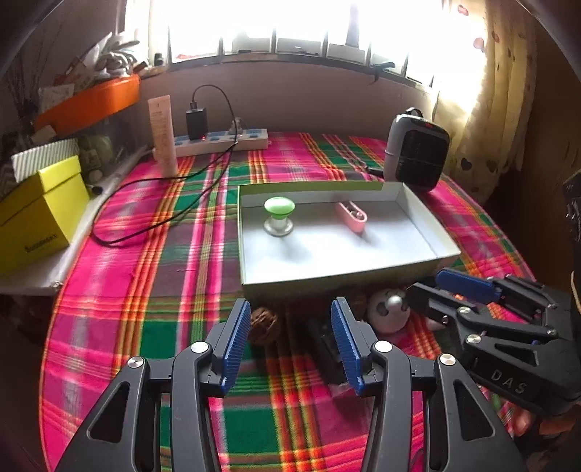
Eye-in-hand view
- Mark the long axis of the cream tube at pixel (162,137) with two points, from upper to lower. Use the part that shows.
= (158,96) and (169,178)
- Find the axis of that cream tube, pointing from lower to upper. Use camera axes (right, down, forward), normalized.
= [0.06, -0.79, -0.62]
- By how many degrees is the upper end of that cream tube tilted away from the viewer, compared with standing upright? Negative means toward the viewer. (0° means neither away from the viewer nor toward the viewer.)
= 5
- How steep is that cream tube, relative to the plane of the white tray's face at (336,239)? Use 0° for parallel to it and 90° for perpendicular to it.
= 83°
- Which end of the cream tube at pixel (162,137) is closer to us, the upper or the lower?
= Upper
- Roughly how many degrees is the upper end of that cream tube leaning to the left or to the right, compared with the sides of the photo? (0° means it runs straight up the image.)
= 8° left
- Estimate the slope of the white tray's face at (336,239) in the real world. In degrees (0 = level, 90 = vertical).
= 1°
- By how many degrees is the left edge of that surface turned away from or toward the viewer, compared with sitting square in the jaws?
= 3° toward
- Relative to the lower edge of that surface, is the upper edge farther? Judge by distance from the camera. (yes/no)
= Yes
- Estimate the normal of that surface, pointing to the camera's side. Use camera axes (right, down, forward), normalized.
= [0.06, -0.71, -0.70]
